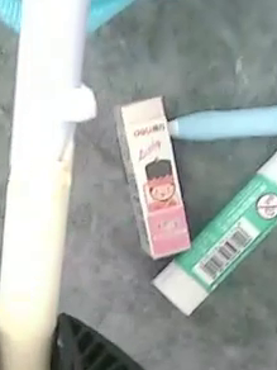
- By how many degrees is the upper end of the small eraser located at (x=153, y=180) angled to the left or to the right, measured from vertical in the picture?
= 11° to the left
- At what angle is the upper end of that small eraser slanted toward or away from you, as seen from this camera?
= 7° toward me
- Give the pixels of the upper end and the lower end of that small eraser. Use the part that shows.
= (x=139, y=101) and (x=168, y=256)
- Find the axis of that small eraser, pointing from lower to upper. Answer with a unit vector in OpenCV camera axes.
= [-0.19, -0.97, -0.12]
